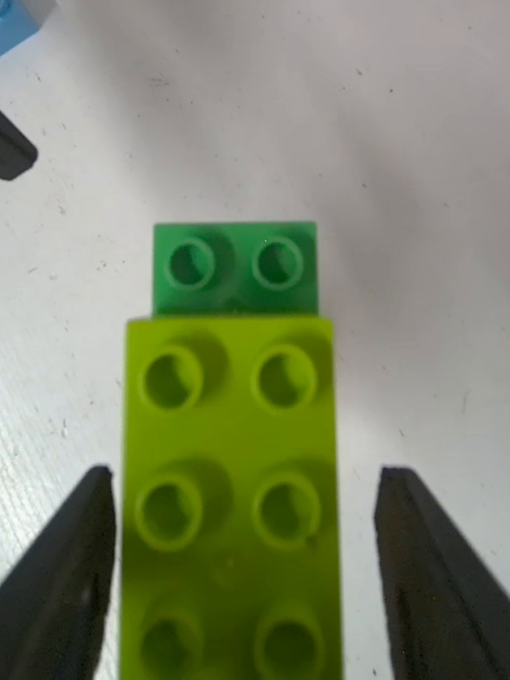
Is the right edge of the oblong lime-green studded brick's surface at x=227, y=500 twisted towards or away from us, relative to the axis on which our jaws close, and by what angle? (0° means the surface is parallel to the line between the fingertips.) 0°
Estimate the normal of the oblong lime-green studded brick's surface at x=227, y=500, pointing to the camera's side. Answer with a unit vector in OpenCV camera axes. [0.02, 0.06, -1.00]
